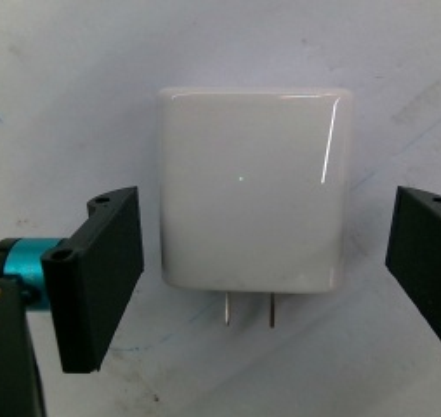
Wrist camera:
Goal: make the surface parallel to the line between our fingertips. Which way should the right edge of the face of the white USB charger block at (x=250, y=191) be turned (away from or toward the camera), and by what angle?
turn it away from the camera by 5°
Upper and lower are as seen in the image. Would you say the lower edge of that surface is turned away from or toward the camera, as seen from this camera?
away
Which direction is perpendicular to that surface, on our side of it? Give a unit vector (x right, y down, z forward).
[-0.12, 0.19, -0.97]
